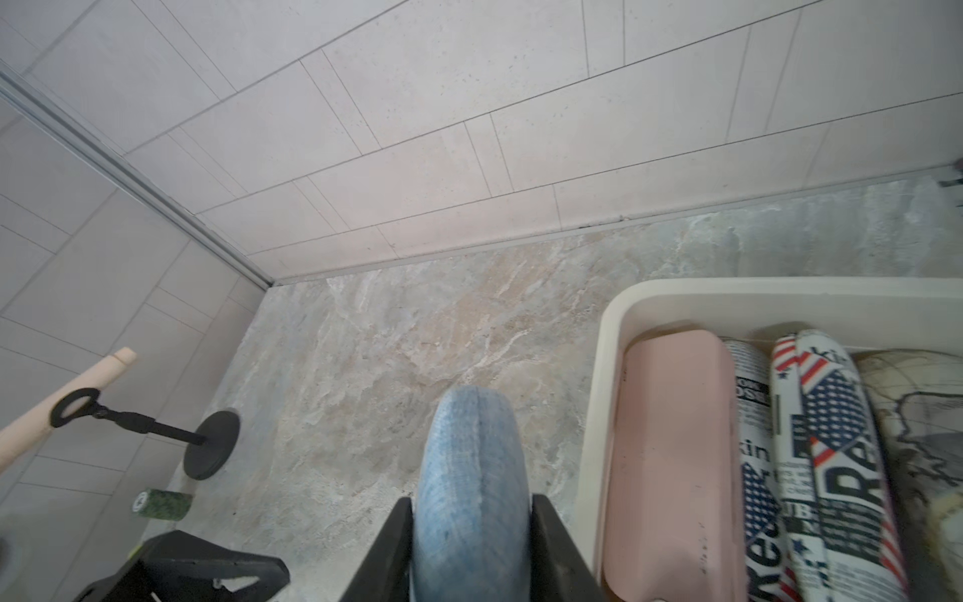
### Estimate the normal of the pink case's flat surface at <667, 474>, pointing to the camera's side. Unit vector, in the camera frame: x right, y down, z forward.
x=-0.76, y=-0.50, z=-0.41

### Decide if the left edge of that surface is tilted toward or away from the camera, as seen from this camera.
Away from the camera.

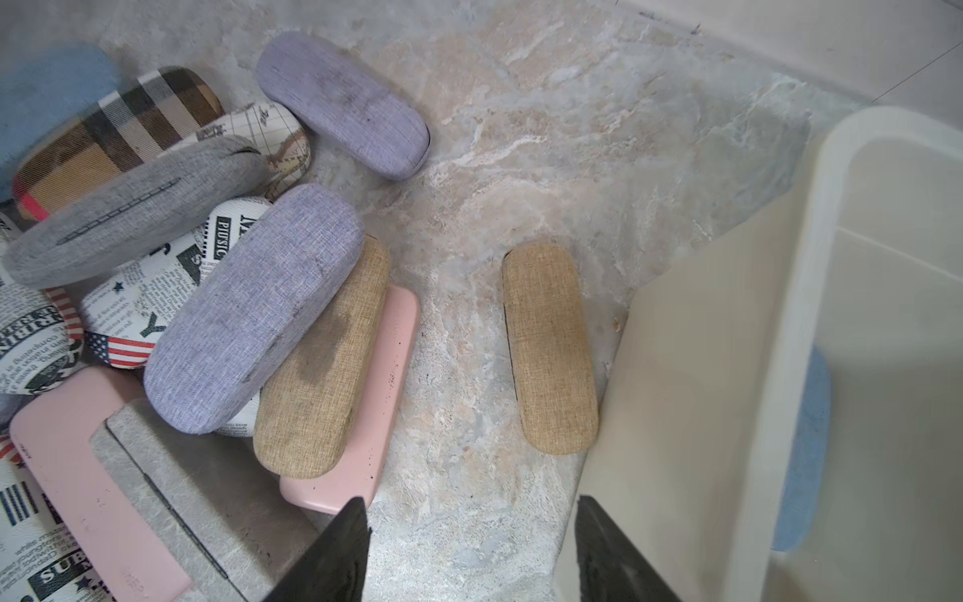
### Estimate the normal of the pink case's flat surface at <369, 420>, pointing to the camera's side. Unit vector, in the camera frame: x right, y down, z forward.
x=0.23, y=-0.19, z=-0.95

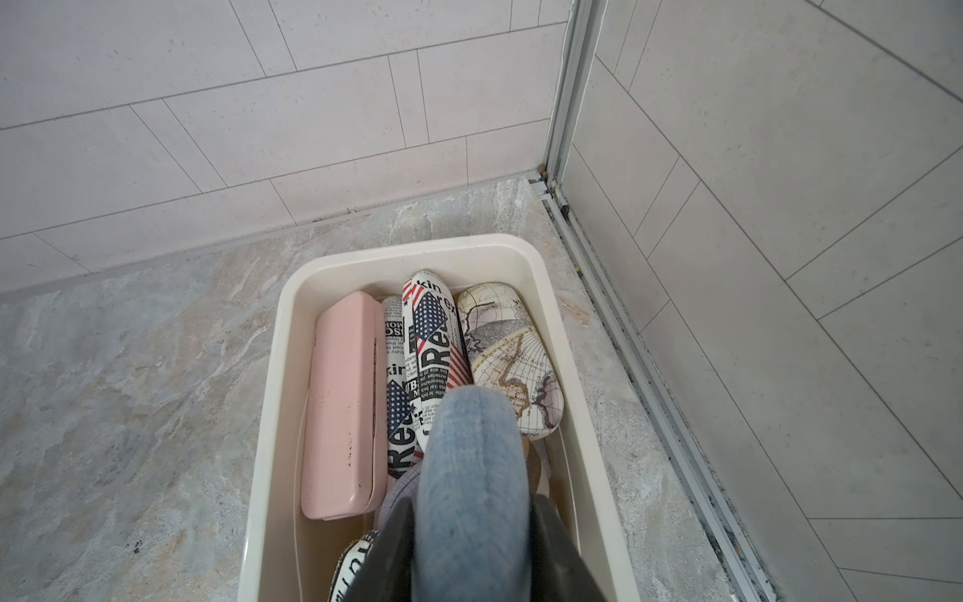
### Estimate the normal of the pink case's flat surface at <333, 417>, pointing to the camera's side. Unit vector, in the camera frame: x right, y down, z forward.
x=-0.52, y=-0.38, z=-0.76

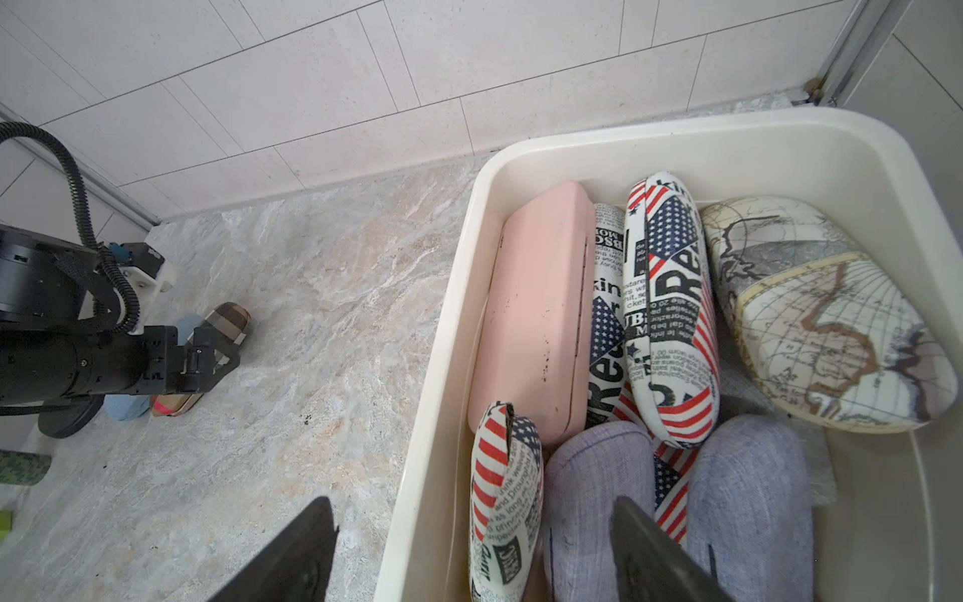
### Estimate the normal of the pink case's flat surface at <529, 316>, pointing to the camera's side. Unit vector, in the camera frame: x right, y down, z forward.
x=-0.68, y=-0.46, z=-0.56

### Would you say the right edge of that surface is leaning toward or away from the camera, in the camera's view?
Toward the camera.

